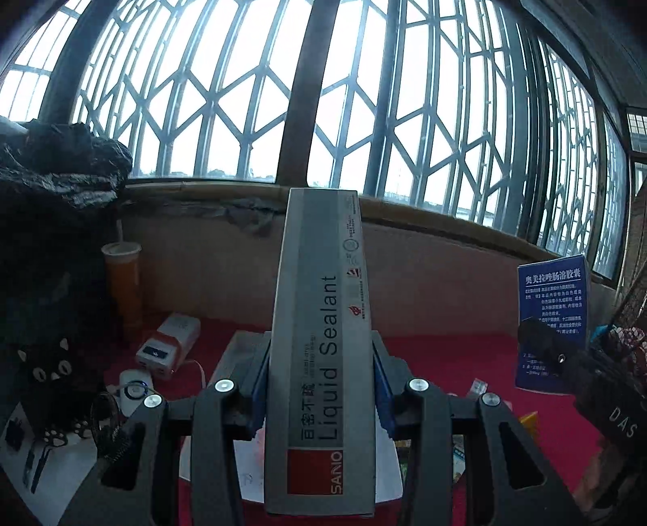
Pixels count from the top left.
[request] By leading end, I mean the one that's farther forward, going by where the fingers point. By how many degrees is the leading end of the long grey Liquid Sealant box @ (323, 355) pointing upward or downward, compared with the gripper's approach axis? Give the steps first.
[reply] Ends: upper (324, 188); lower (321, 518)
Axis, lower to upper (right, down, forward): x=0.01, y=-0.79, z=0.61
Fingers: x=-0.02, y=-0.23, z=0.97
Result: 39 degrees upward
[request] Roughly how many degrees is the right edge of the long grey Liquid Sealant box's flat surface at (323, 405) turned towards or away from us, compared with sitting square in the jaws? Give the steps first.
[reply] Normal (right, down, forward): x=0.01, y=-0.65, z=-0.76
Line between the fingertips: x=1.00, y=0.01, z=0.02
Result: 1 degree towards us
